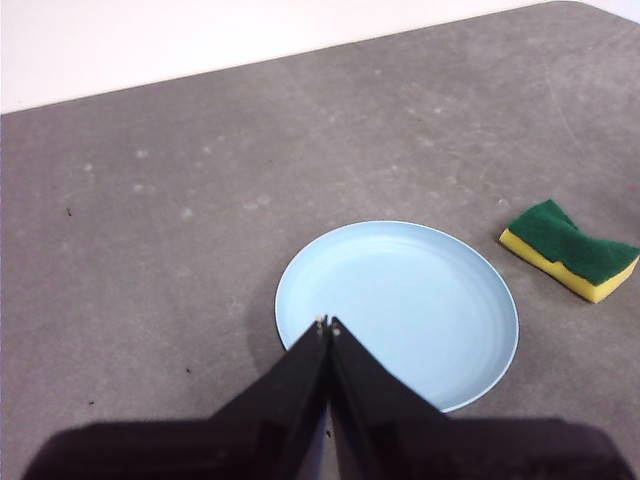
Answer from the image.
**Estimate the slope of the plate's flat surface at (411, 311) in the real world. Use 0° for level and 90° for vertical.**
2°

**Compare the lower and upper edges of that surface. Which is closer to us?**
Lower

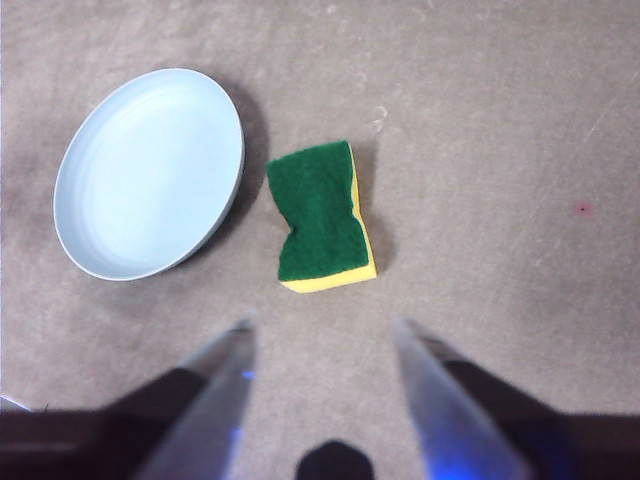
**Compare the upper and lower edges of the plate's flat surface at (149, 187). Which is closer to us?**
Lower

